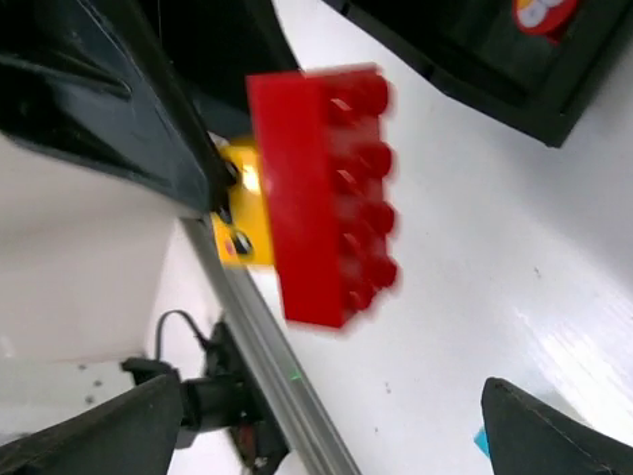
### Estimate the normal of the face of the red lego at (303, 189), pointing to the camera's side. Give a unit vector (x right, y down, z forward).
x=-0.48, y=0.26, z=-0.84

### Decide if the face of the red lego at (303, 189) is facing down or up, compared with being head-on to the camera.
down

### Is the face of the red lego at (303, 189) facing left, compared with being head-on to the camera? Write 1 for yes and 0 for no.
1

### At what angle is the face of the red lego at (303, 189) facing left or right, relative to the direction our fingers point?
left by 27 degrees

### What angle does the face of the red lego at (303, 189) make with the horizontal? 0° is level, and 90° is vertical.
31 degrees

